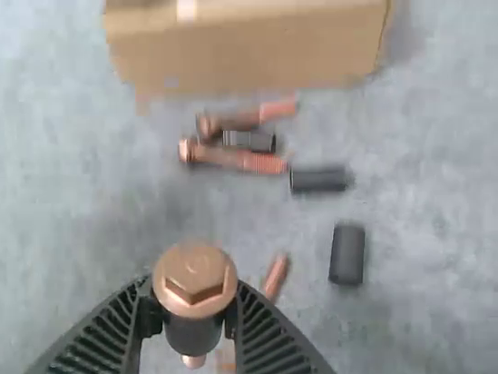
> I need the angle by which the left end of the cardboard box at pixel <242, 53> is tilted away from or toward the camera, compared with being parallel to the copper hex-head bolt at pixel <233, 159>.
Toward by 9 deg
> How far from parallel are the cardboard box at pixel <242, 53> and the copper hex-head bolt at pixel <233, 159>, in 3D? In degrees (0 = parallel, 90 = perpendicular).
11 deg
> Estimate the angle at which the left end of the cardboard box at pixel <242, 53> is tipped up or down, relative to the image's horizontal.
Down by 1 deg
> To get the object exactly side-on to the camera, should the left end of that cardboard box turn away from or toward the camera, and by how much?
Turn it toward the camera by 6 deg
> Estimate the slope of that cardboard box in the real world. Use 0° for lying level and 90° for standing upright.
4 deg
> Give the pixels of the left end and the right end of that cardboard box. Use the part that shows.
<106, 55> and <383, 50>
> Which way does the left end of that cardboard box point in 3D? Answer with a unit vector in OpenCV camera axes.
[-1.00, -0.03, 0.07]
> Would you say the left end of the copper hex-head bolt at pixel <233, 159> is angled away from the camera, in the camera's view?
Yes
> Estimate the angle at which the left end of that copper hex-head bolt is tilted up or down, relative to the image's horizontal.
Up by 10 deg
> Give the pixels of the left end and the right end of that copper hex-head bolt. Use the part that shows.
<178, 149> and <288, 169>
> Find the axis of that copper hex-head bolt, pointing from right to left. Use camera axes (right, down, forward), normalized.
[-0.96, -0.19, 0.18]
